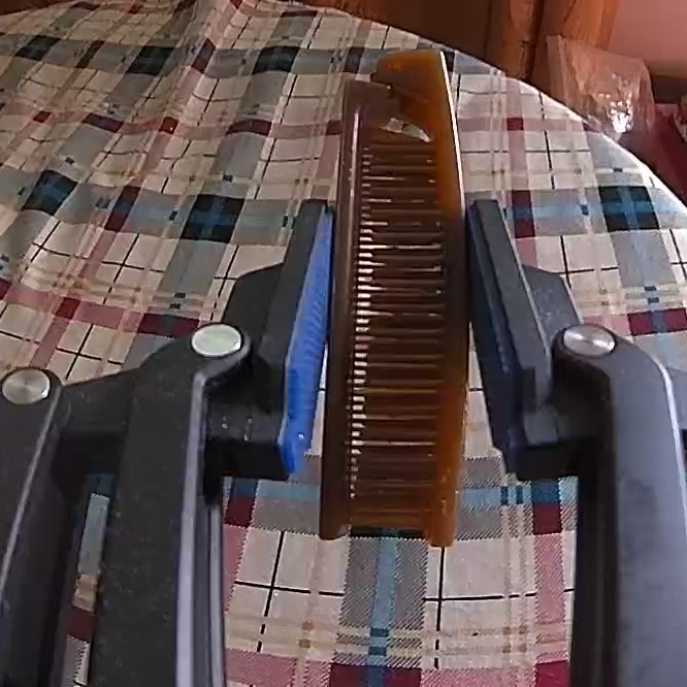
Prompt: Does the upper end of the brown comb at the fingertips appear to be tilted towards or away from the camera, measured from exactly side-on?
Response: Away.

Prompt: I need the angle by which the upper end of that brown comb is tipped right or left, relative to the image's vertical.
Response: Right by 1°.

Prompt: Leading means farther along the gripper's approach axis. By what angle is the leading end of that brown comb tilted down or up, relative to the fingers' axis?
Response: Up by 37°.

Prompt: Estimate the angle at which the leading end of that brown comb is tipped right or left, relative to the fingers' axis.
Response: Right by 1°.

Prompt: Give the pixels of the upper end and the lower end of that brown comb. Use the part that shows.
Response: (403, 49) and (395, 545)

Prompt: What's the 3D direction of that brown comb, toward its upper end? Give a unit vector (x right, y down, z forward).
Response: [0.05, -0.98, 0.21]

